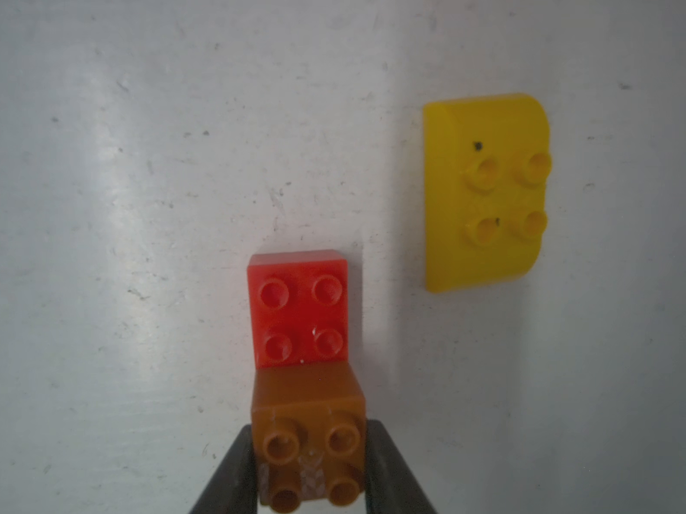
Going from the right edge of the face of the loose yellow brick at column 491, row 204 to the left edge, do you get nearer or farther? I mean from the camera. Nearer
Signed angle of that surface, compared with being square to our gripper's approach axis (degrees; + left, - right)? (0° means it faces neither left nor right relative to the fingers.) -5
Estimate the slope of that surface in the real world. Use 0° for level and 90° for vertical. 2 deg
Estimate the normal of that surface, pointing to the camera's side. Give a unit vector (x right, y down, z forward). x=0.27, y=0.22, z=-0.94
